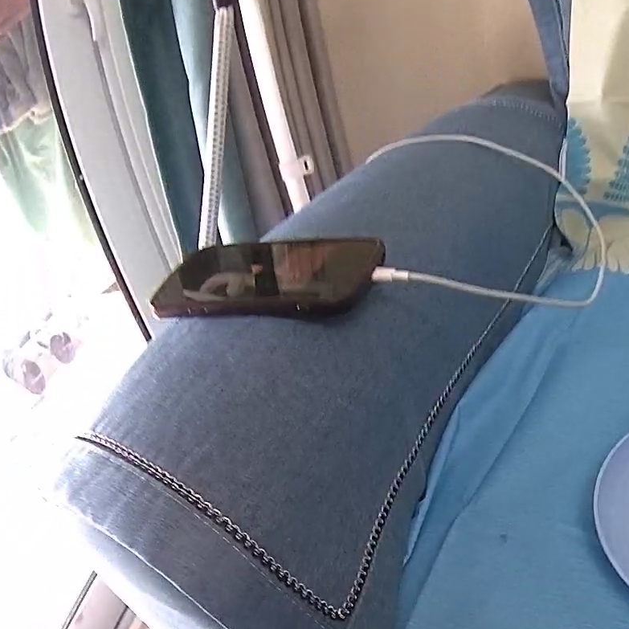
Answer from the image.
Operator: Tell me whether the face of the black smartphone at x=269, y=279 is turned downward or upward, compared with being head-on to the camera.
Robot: Up
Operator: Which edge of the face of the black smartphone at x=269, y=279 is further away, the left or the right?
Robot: Left
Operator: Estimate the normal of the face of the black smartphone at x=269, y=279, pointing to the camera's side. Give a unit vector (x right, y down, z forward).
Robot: [-0.23, -0.80, -0.55]
